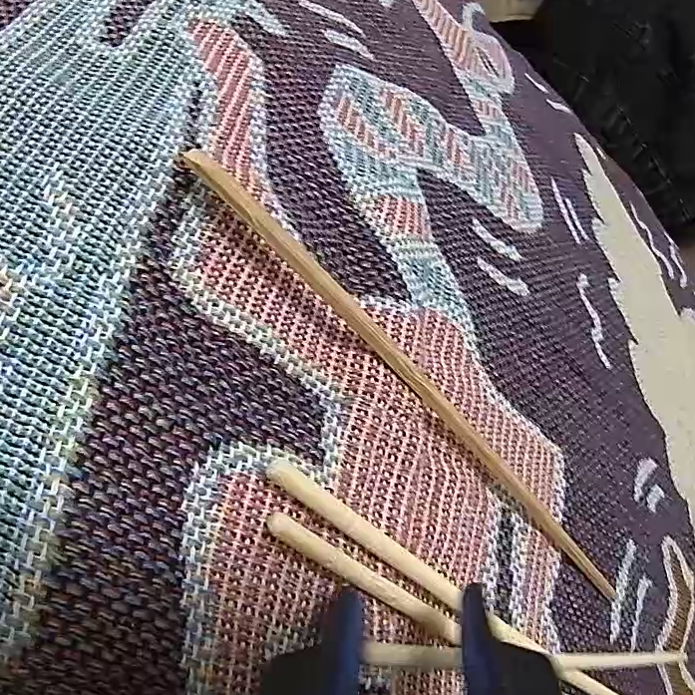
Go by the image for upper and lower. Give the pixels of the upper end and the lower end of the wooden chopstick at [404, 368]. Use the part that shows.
[188, 148] and [613, 596]
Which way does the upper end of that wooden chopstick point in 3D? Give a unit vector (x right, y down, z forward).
[-0.68, -0.69, -0.26]
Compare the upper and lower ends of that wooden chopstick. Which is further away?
The lower end
